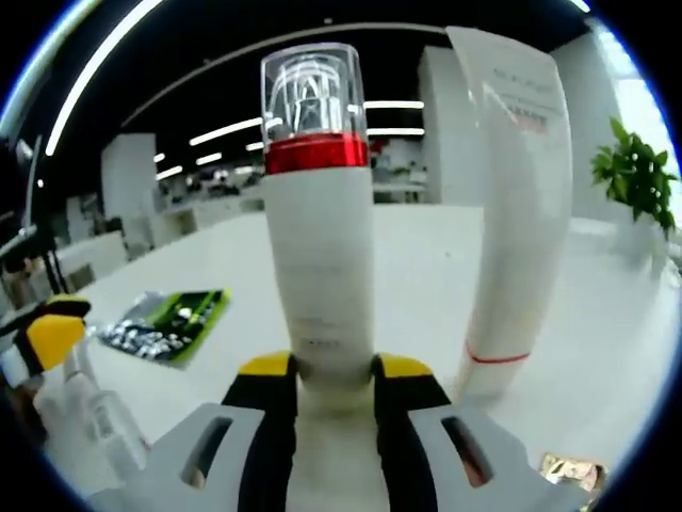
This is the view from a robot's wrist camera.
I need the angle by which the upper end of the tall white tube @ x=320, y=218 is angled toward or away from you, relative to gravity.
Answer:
3° away
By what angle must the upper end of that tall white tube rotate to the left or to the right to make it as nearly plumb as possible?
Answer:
0°
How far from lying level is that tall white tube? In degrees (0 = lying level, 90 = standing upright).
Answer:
87°
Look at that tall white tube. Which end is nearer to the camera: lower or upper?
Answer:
upper
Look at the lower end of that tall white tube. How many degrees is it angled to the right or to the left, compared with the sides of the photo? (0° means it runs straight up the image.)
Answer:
5° right
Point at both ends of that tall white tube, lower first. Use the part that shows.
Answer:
x=338, y=394 and x=310, y=44
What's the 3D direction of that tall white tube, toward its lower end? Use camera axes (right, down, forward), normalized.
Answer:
[0.06, 0.96, 0.28]
